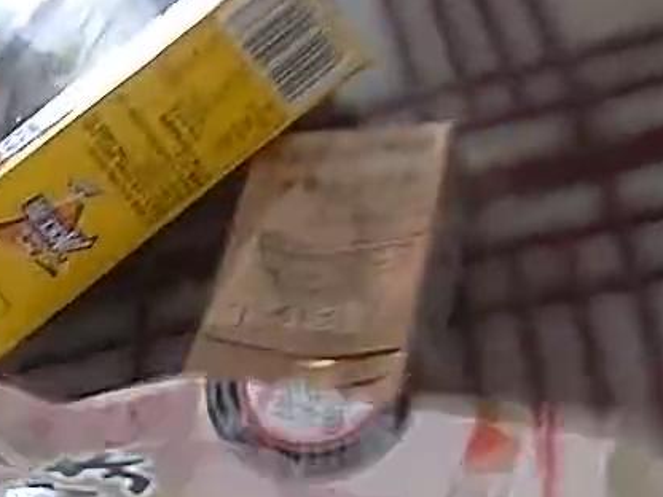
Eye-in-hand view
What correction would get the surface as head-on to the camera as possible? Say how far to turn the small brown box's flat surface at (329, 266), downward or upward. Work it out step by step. Normal (right, down, forward): (-0.32, -0.58, -0.75)
Result: Turn it 37 degrees downward.
